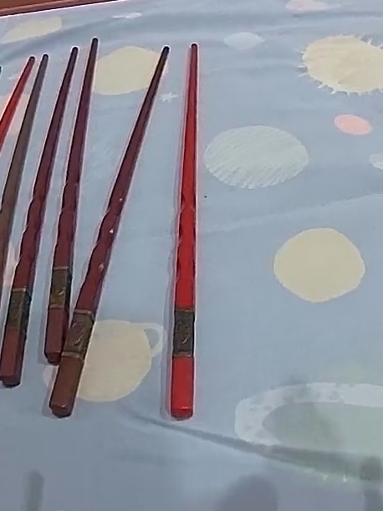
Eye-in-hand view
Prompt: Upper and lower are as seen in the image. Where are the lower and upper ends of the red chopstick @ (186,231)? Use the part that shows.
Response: (181,418) and (193,43)

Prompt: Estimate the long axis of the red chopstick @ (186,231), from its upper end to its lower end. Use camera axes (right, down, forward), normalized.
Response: (-0.02, 0.77, -0.63)

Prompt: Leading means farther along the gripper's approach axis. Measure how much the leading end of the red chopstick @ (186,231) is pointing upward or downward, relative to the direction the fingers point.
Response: 33 degrees up

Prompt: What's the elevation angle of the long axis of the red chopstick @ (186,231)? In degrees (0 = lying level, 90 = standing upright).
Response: 0 degrees

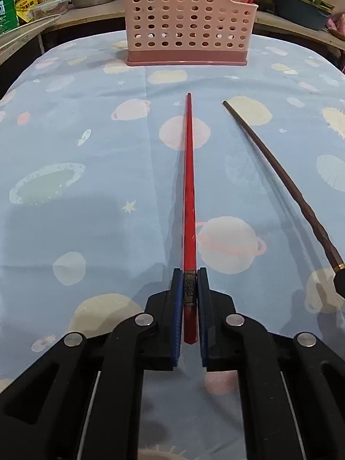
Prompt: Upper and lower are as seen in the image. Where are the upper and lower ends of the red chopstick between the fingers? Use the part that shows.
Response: (189,93) and (189,343)

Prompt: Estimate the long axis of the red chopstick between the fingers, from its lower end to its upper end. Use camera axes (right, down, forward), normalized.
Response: (0.04, -0.86, 0.52)

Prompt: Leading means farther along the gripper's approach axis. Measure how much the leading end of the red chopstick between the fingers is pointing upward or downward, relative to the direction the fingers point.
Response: 40 degrees up

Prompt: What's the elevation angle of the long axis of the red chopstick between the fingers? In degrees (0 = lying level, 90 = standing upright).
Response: 5 degrees

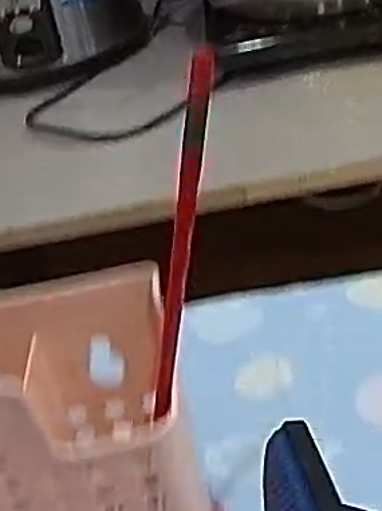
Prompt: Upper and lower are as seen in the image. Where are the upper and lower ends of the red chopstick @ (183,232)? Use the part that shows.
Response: (205,44) and (158,419)

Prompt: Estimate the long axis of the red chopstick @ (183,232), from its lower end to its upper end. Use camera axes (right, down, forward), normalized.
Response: (0.13, -0.96, -0.23)

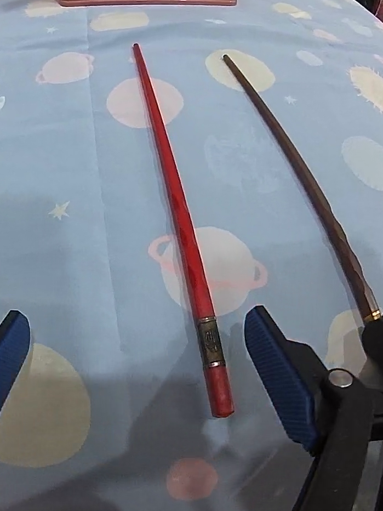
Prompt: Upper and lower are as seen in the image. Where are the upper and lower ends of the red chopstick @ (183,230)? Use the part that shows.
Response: (134,43) and (222,418)

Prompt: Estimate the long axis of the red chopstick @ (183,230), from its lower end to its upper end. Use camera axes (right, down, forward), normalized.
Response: (-0.21, -0.89, 0.39)

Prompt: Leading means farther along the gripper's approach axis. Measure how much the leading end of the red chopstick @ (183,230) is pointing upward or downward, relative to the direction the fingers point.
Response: 43 degrees up

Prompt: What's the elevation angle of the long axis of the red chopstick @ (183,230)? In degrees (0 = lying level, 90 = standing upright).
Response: 1 degree

